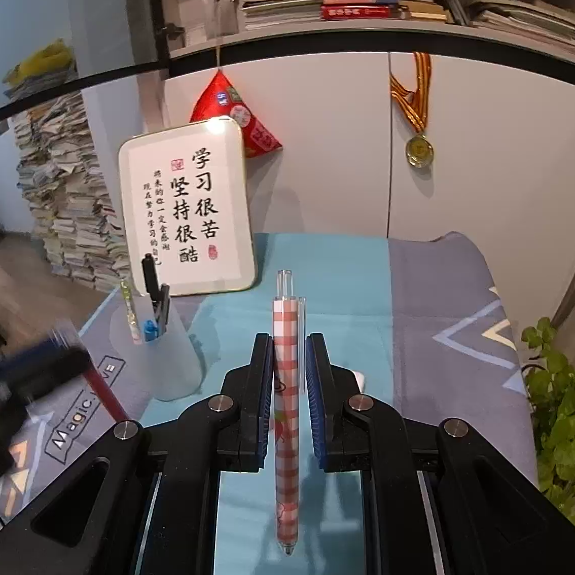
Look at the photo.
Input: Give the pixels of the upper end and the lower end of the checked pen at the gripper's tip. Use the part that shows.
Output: [288, 270] and [287, 554]
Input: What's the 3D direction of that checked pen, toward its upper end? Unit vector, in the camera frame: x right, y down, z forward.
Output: [0.01, -0.99, 0.11]
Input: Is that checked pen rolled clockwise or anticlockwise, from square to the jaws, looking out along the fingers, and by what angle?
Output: 0°
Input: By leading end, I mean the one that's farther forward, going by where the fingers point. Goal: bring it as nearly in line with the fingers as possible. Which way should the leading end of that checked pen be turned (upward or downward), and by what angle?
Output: turn it 64° down
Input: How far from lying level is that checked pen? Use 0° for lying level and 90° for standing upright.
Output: 43°
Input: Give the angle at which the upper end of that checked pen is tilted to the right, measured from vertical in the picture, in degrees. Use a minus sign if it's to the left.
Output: 0
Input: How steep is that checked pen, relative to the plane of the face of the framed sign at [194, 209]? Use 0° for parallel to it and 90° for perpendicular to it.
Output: 21°
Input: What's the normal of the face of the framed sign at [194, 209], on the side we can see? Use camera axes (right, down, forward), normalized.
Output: [-0.02, 0.25, -0.97]
